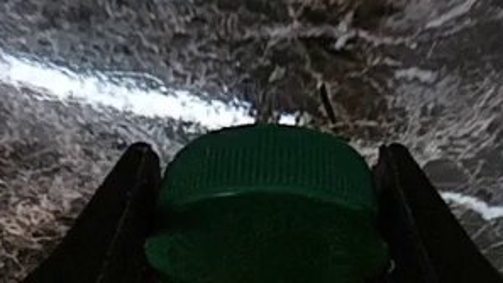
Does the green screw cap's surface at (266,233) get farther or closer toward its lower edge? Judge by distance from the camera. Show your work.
Normal (right, down, forward): (-0.03, 0.67, -0.74)
Result: farther
